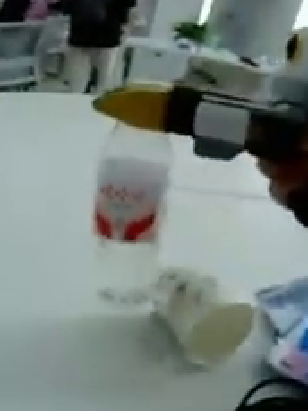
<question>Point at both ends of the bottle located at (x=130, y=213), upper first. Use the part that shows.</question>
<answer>(x=138, y=126) and (x=125, y=301)</answer>
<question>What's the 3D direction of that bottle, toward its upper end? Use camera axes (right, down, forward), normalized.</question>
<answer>[0.09, -0.92, -0.39]</answer>
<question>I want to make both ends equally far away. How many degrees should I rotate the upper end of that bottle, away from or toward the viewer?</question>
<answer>turn it 26° away from the viewer</answer>
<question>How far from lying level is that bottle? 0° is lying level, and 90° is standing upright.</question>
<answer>83°</answer>
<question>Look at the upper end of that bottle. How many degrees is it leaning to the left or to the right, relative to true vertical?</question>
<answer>5° left</answer>
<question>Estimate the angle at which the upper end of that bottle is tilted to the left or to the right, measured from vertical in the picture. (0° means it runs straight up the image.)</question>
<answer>4° right</answer>
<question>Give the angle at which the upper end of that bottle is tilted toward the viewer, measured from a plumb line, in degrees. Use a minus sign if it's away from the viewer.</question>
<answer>-5</answer>
